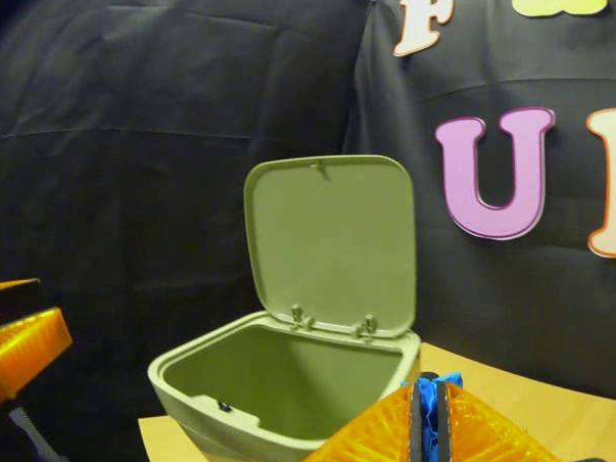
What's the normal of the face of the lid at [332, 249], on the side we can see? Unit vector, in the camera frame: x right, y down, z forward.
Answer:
x=-0.56, y=0.16, z=-0.81
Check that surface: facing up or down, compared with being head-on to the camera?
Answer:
down
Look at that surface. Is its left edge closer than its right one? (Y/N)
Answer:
N
